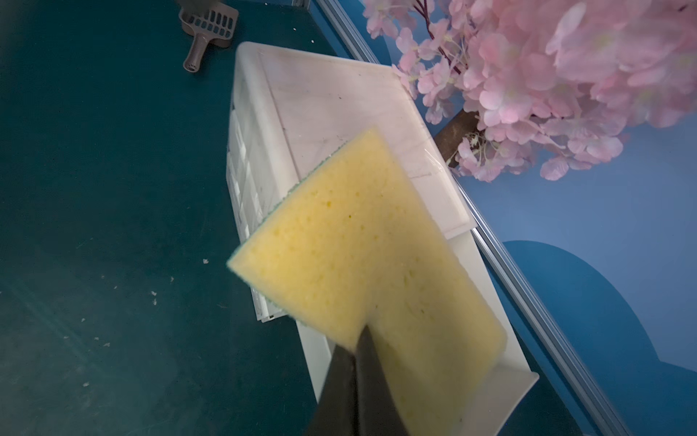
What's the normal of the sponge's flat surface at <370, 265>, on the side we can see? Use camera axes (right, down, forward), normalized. [0.52, -0.23, -0.82]
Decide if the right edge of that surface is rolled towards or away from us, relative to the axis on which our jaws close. away
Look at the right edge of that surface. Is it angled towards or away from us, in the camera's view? away
